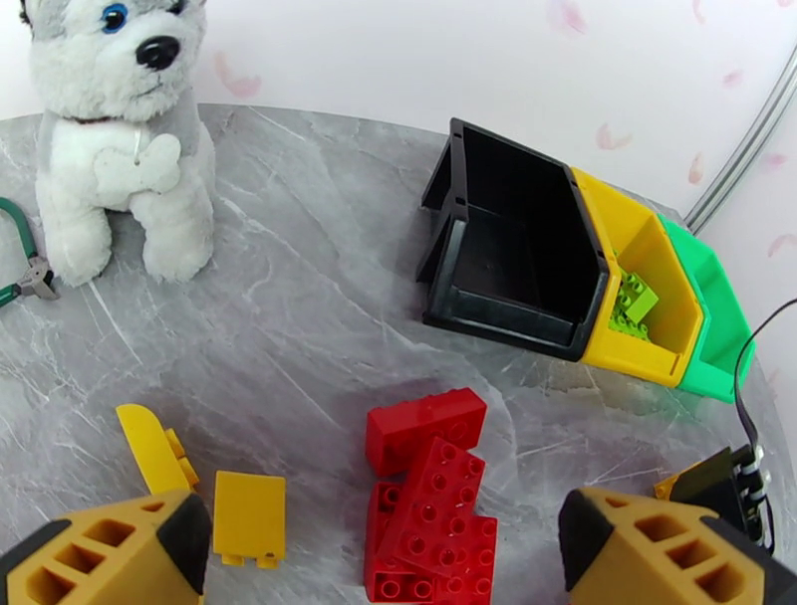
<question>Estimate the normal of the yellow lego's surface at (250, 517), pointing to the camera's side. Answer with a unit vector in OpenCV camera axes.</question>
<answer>(0.29, -0.59, -0.76)</answer>
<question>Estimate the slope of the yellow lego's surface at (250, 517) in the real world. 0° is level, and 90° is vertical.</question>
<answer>0°</answer>
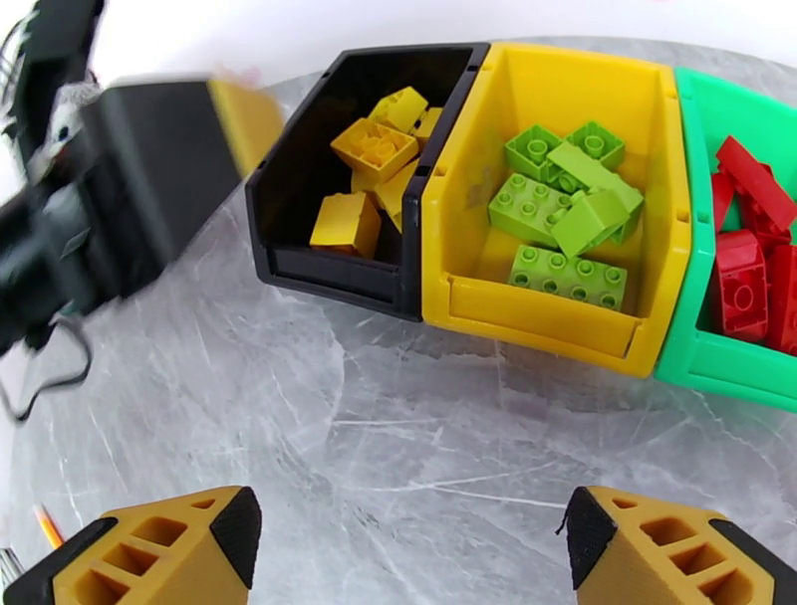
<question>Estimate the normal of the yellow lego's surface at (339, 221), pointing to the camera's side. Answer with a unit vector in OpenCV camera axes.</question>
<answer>(-0.30, -0.41, -0.86)</answer>
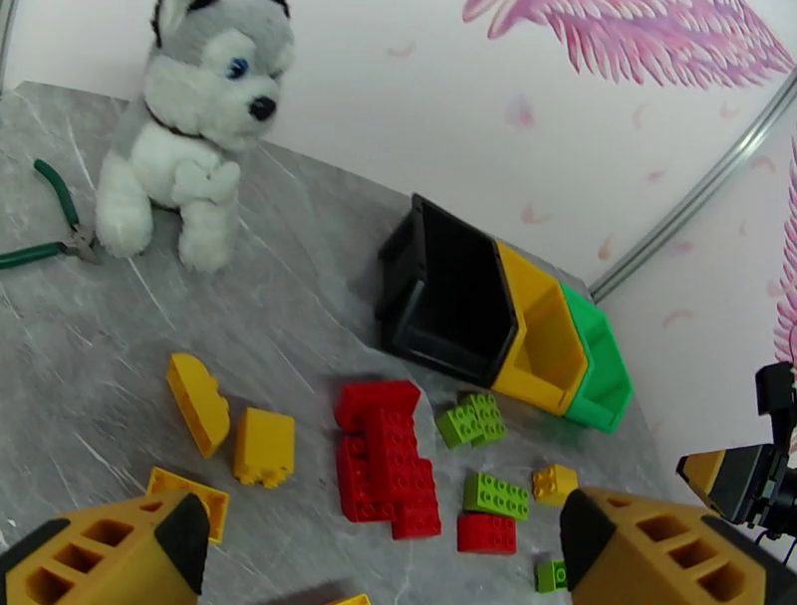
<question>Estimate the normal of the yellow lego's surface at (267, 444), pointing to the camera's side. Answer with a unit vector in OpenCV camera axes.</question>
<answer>(0.54, -0.59, -0.60)</answer>
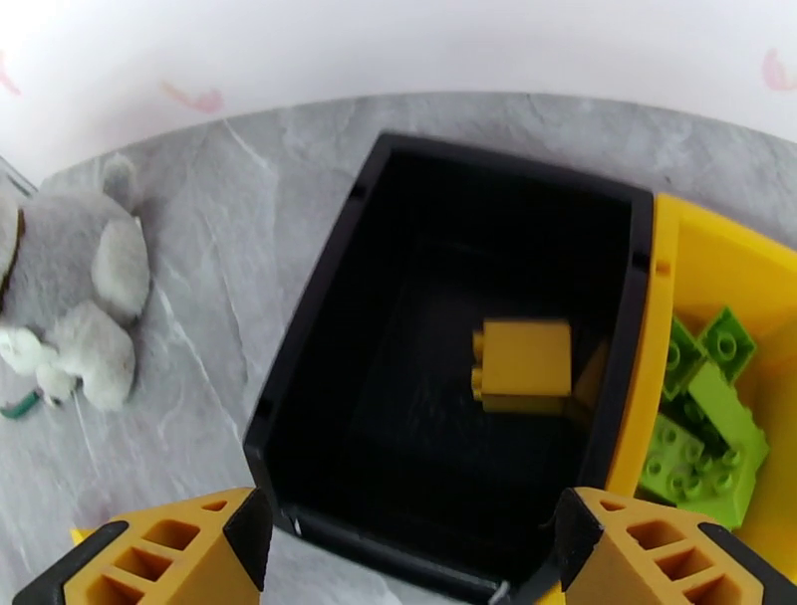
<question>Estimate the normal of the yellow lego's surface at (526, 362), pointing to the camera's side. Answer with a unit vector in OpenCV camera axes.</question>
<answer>(-0.20, -0.29, -0.94)</answer>
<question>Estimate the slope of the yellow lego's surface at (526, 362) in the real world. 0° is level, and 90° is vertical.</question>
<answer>4°</answer>
